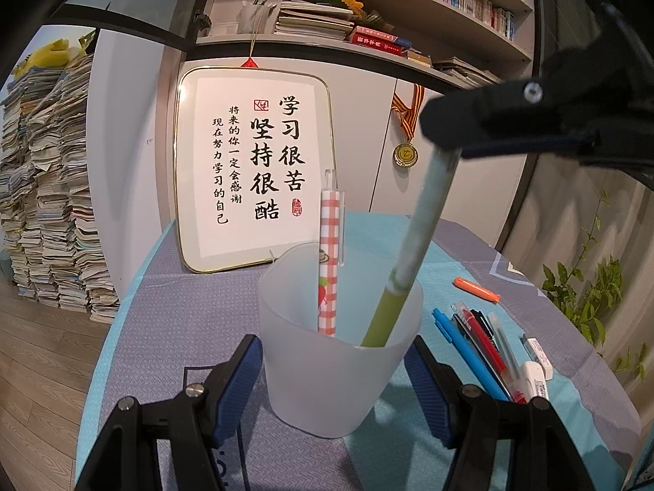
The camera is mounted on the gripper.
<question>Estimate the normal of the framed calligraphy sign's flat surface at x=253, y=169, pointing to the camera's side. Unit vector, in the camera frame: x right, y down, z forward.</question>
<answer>[0.50, 0.05, -0.87]</answer>
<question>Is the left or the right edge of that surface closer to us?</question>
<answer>The left edge</answer>
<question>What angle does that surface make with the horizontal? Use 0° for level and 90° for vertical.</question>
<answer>64°</answer>
